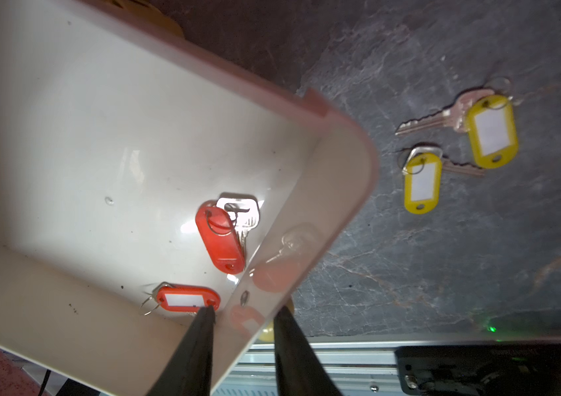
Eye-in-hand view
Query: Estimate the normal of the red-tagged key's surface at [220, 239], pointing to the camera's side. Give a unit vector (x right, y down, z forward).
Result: [-0.06, 0.48, -0.88]
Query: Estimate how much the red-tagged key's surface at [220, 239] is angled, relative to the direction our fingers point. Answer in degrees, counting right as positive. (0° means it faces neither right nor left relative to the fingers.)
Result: -12
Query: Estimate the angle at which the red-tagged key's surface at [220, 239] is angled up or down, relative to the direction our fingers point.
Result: 2° down
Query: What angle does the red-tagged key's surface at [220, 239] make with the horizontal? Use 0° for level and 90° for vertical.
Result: 1°
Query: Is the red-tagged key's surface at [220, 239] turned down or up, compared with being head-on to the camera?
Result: down
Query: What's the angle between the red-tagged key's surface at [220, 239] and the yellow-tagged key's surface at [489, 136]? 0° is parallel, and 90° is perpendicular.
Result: 3°
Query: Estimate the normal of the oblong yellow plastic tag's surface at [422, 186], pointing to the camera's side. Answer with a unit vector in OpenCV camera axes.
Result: [-0.11, 0.53, -0.84]
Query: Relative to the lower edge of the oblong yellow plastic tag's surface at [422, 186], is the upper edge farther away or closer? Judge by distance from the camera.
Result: closer
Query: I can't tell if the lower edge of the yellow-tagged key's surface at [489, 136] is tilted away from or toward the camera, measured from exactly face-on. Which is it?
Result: away from the camera
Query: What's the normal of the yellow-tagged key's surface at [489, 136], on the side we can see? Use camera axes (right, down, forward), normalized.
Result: [-0.04, 0.52, -0.85]
